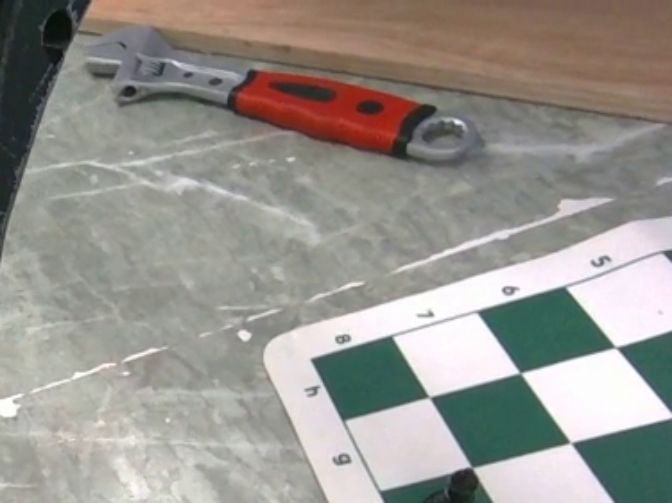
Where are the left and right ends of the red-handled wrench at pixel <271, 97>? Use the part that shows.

<88, 50> and <475, 150>

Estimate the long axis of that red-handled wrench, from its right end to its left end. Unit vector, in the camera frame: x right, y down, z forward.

(-0.86, -0.38, 0.34)

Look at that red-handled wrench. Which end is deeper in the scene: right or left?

Left.

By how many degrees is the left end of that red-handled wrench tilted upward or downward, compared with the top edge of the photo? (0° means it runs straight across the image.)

14° up.

